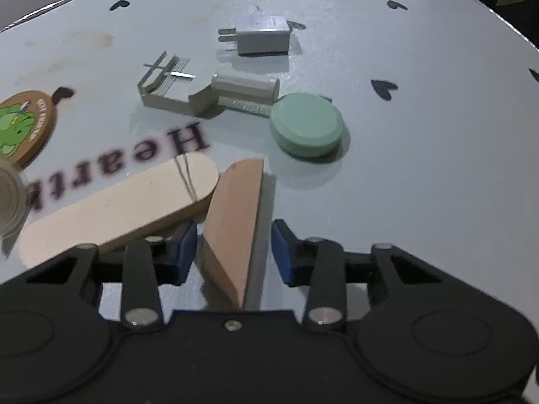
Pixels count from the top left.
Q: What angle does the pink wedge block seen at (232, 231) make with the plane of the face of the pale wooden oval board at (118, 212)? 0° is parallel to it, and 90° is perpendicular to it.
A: 1 degree.
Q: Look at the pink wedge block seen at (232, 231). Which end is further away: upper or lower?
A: The upper end.
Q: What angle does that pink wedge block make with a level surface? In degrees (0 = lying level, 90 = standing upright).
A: 0 degrees.
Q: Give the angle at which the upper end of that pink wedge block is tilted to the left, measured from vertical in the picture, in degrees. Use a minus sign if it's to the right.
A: -7
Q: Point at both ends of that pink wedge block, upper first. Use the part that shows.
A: (242, 156) and (223, 306)
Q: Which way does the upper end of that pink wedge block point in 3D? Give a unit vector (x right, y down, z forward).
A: (0.06, -0.89, 0.46)
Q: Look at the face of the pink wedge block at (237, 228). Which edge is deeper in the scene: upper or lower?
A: The upper edge.
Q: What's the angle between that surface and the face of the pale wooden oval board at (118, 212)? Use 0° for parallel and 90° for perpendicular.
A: 0 degrees.
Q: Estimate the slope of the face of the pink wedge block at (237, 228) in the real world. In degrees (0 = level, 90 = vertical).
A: 1 degree.
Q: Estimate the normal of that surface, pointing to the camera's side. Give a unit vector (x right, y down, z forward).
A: (0.03, -0.47, -0.88)
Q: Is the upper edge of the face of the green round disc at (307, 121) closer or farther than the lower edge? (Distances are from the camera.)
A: Farther.
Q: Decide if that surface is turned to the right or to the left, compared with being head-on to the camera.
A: To the right.
